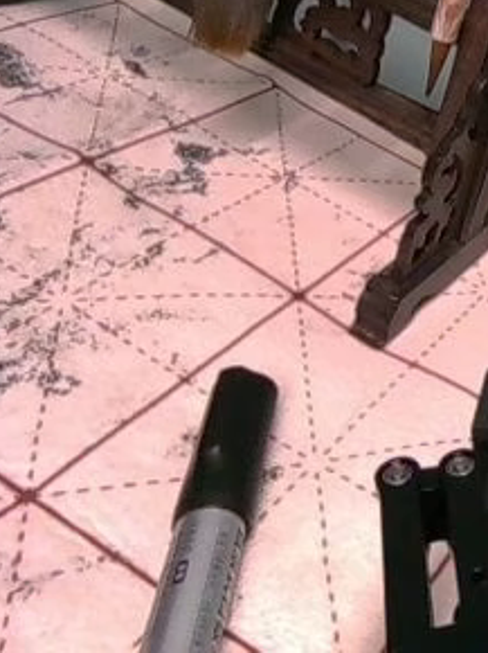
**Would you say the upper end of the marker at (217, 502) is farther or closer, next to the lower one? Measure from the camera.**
farther

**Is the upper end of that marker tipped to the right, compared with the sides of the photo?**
yes

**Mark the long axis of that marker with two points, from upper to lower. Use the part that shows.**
(247, 370) and (181, 652)

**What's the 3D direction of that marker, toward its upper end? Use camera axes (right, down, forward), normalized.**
x=0.15, y=-0.76, z=0.63

